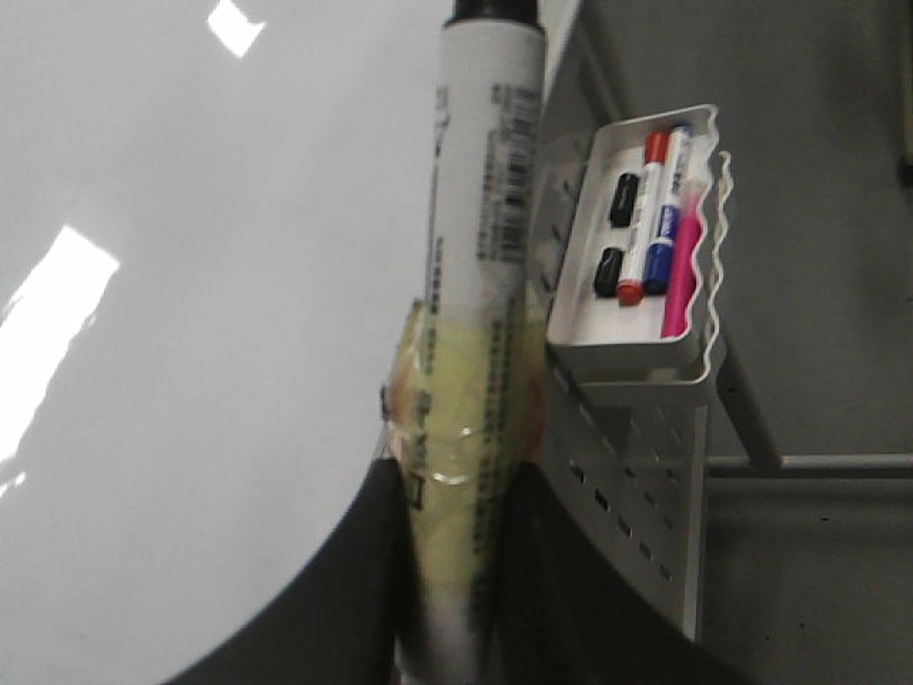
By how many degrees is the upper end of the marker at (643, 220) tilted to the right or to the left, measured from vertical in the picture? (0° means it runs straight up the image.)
to the right by 11 degrees
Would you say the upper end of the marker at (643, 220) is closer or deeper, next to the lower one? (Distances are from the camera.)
deeper
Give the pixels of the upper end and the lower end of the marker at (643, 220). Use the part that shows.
(660, 131) and (627, 305)
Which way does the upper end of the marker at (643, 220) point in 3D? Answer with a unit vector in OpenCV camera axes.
x=0.27, y=-0.83, z=0.49
